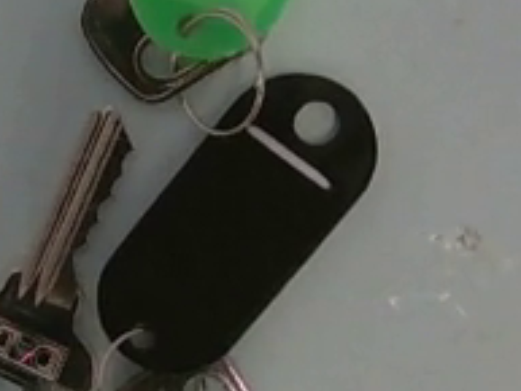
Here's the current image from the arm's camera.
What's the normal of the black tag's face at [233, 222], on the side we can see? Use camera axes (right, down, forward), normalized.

x=0.03, y=-0.02, z=-1.00

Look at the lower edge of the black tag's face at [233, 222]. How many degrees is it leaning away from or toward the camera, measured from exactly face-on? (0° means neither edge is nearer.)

0°.

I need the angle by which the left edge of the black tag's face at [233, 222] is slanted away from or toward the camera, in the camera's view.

0°.

